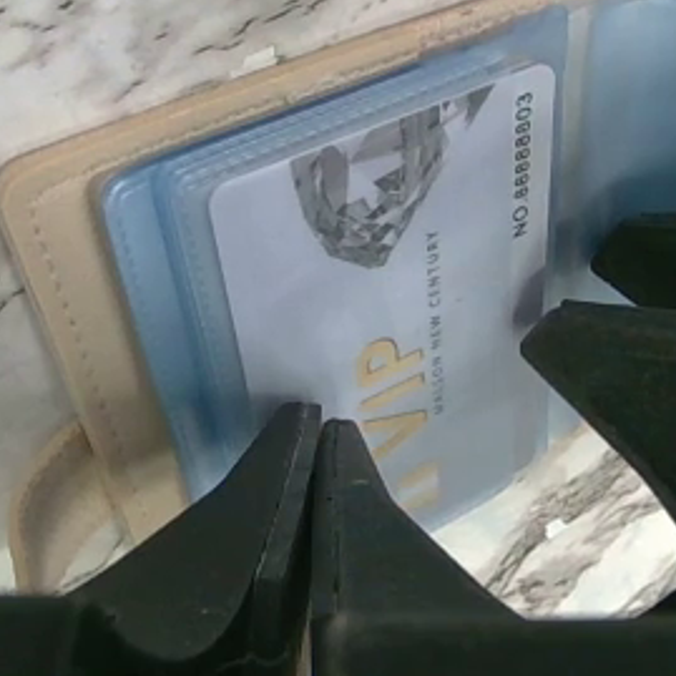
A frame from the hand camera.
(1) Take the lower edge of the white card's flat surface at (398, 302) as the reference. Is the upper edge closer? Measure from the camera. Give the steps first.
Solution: Normal (right, down, forward): (0.49, 0.53, -0.69)
Result: yes
